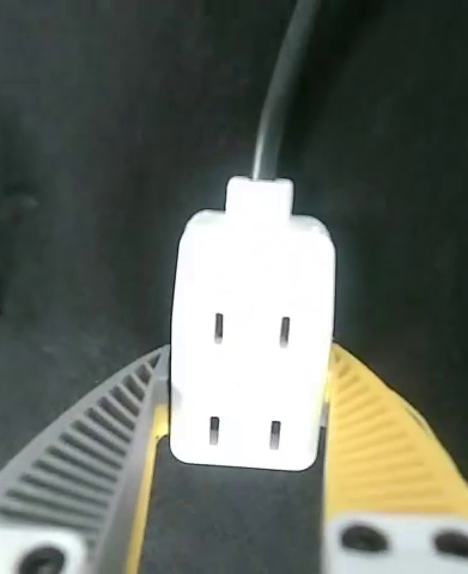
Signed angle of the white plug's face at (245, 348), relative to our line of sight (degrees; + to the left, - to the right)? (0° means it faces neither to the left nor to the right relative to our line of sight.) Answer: -1
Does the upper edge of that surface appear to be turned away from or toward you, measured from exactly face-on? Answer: toward
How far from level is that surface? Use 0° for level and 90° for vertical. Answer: 3°
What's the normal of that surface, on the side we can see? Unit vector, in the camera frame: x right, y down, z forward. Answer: [-0.01, 0.31, -0.95]
